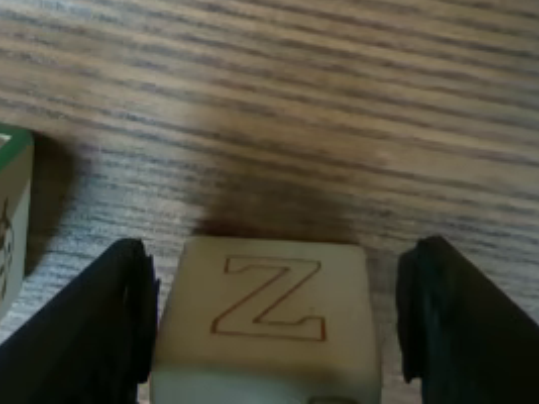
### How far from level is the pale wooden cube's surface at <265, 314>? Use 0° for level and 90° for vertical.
88 degrees

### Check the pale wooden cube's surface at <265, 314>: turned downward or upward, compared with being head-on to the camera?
upward

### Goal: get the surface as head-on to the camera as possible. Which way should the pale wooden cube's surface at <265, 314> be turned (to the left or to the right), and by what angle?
turn it 4 degrees to the left

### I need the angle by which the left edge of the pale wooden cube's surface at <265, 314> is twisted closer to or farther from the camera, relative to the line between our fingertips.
3 degrees closer to the camera

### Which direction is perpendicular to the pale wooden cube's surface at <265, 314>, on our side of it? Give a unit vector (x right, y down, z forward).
x=0.05, y=-0.86, z=-0.50

